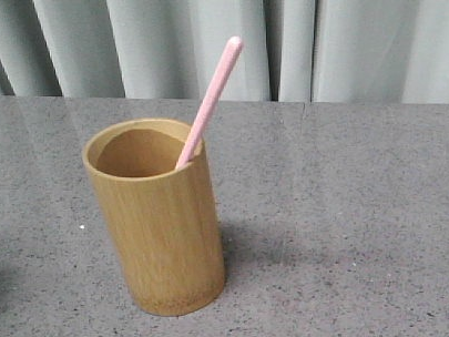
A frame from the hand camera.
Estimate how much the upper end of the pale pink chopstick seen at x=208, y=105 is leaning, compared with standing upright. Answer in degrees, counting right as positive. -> 26
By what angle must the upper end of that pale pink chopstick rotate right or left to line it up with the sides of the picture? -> turn it left by 24 degrees
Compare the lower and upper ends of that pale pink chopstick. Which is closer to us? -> upper
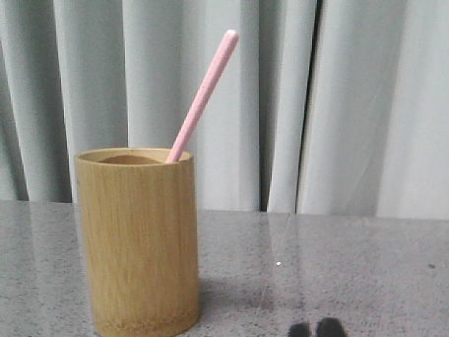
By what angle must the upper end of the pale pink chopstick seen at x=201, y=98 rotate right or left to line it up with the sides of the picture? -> turn it left by 26 degrees
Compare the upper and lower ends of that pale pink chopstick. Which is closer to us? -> upper
